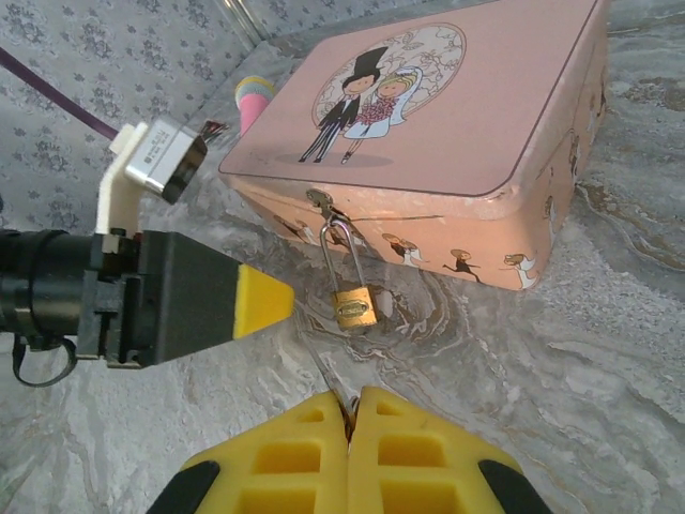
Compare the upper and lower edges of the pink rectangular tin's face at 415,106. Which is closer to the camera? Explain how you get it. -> Normal (right, down, forward): x=-0.47, y=-0.56, z=-0.68
Result: lower
